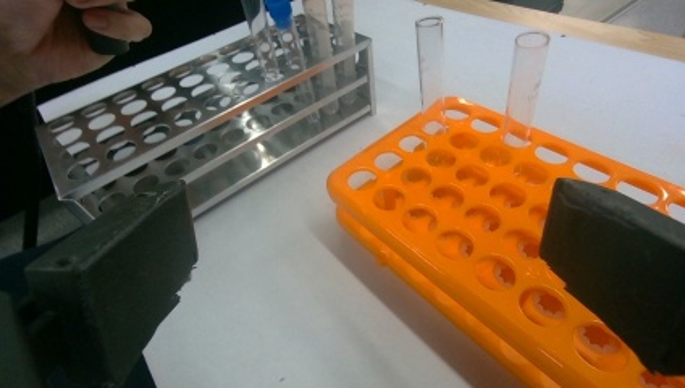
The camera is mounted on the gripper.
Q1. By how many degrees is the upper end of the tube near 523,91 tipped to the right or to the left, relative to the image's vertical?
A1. Right by 10 deg

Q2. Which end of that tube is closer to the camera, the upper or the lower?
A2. Upper

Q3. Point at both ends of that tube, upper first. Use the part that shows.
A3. 534,31 and 514,146

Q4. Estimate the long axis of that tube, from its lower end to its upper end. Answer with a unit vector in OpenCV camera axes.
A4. (-0.27, -0.56, -0.79)

